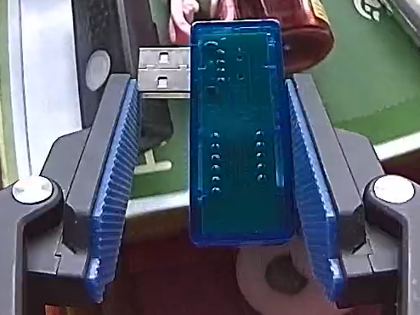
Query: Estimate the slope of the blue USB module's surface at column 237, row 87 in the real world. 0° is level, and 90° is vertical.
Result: 7°
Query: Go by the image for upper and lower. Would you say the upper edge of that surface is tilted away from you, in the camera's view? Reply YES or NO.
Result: YES
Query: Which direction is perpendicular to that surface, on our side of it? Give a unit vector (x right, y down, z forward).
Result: x=-0.02, y=-0.30, z=-0.95
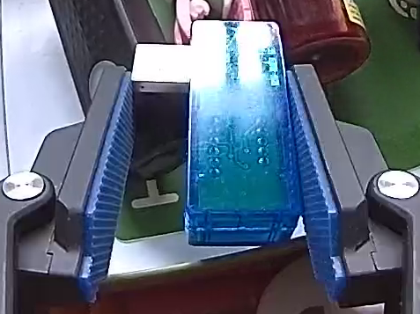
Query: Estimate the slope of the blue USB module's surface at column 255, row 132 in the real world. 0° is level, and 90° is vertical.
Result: 9°
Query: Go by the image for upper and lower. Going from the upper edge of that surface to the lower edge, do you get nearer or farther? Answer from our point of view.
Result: nearer
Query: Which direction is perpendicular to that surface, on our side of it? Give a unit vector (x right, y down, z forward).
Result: x=0.04, y=-0.44, z=-0.90
